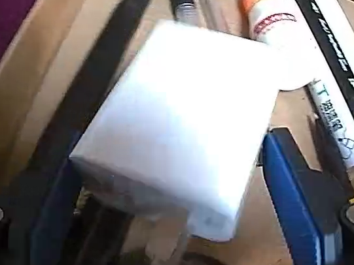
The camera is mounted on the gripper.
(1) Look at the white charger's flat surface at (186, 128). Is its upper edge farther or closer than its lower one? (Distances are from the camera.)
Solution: farther
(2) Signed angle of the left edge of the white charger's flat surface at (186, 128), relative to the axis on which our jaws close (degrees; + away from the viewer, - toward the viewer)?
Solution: -1
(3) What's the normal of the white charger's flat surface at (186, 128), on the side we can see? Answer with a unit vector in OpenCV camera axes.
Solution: x=0.03, y=-0.44, z=-0.90
